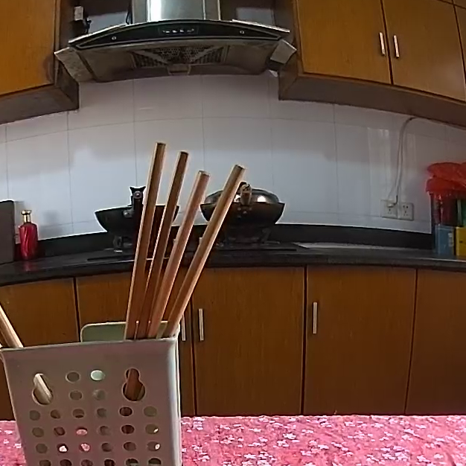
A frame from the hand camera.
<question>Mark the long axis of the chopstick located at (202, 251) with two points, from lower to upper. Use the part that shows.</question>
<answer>(165, 338) and (241, 165)</answer>
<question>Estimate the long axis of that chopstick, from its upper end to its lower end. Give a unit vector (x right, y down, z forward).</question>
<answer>[-0.40, 0.91, 0.06]</answer>
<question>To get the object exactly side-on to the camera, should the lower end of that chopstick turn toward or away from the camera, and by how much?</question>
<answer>Turn it toward the camera by 7 deg</answer>
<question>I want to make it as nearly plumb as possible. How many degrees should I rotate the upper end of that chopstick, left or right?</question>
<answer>Turn it left by 24 deg</answer>
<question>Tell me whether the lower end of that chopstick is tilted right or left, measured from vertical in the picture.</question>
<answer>Left</answer>
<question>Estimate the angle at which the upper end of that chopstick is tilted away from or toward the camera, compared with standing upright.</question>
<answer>Toward the camera by 5 deg</answer>
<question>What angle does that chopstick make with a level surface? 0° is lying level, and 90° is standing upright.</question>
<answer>65 deg</answer>
